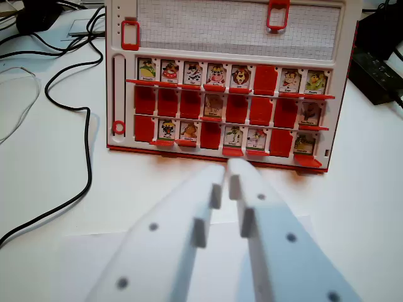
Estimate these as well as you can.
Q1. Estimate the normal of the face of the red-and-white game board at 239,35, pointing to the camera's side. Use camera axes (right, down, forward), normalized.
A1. x=-0.12, y=0.24, z=-0.96

